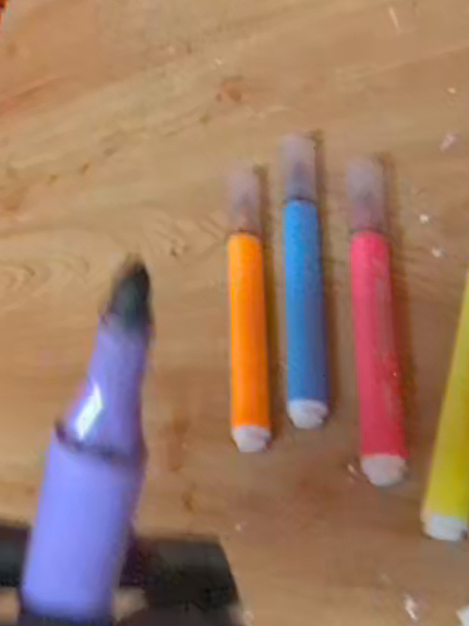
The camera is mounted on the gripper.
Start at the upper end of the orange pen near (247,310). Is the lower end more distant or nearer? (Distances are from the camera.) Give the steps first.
Ends: lower (252,451); upper (243,166)
Axis, upper to lower (right, down, forward): (0.02, 0.82, -0.58)
Result: Nearer
